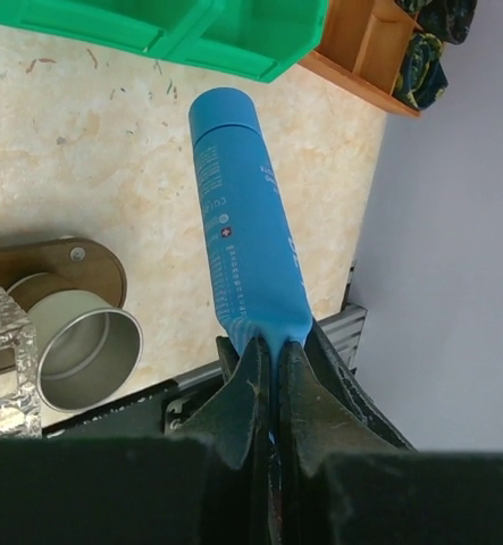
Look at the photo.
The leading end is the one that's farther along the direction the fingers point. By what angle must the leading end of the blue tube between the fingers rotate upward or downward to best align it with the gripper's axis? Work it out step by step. Ends: upper (211,89); lower (286,379)
Axis, lower to upper (right, down, forward): x=-0.21, y=-0.84, z=0.50
Fingers: x=0.03, y=-0.76, z=0.65
Result: turn it down by 10°
